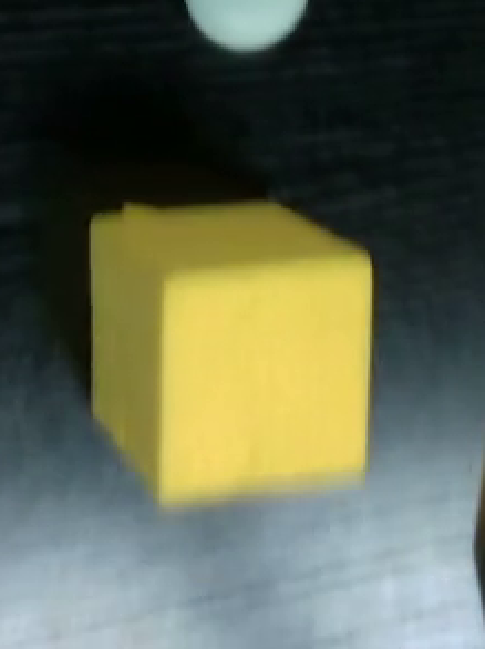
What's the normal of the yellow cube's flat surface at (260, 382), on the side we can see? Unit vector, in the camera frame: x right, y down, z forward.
(0.36, 0.25, -0.90)
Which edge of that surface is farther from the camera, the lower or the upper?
Lower
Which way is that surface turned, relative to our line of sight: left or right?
Right
